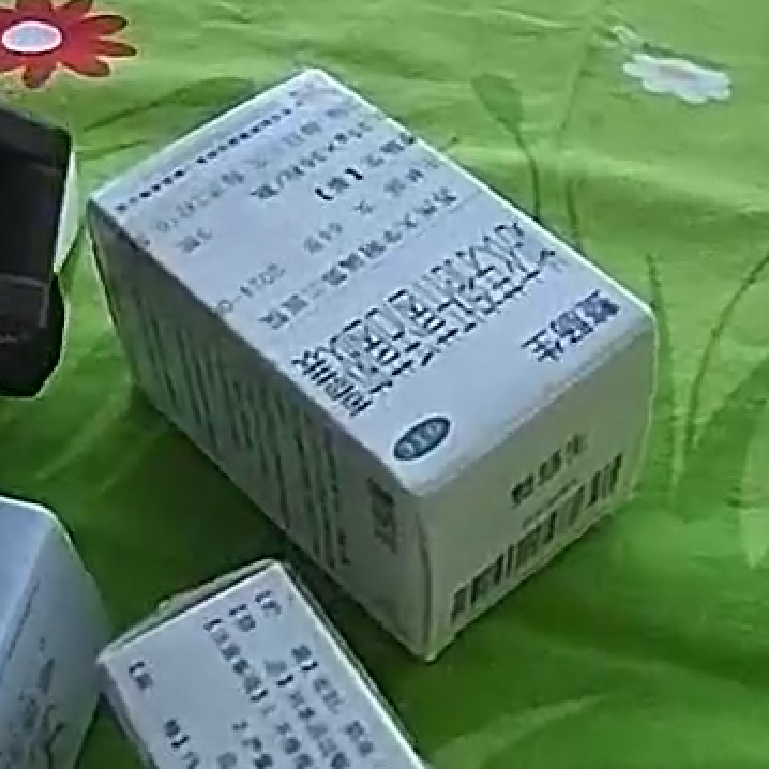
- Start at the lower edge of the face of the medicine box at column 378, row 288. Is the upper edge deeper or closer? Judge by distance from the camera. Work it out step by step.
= Normal (right, down, forward): [-0.02, -0.63, -0.78]
Result: Deeper.
